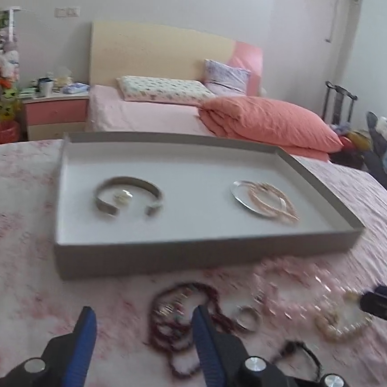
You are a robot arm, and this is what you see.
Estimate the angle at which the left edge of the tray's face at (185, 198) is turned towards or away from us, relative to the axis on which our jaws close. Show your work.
Normal (right, down, forward): (0.22, -0.82, -0.52)
Line between the fingertips: (0.98, 0.03, 0.19)
Result: towards by 6 degrees
